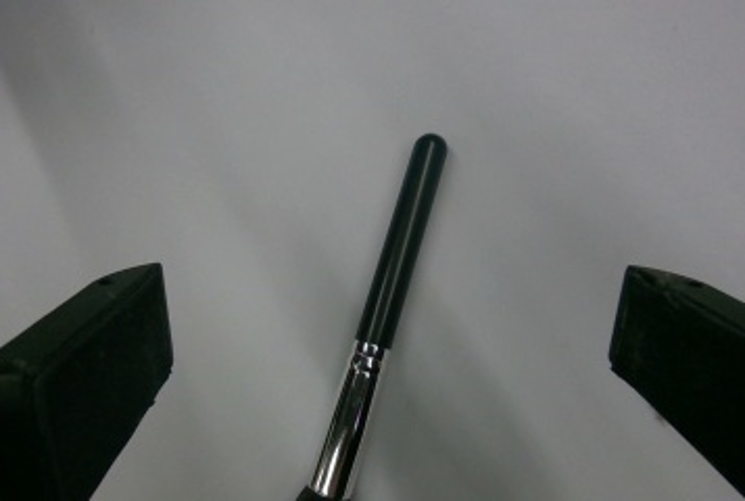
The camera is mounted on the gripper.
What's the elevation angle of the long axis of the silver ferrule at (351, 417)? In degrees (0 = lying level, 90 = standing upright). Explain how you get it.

Ends: upper (370, 344); lower (330, 498)
Axis, lower to upper (right, down, forward): [0.25, -0.96, 0.15]
Up: [-0.07, -0.21, -0.98]
Result: 2 deg

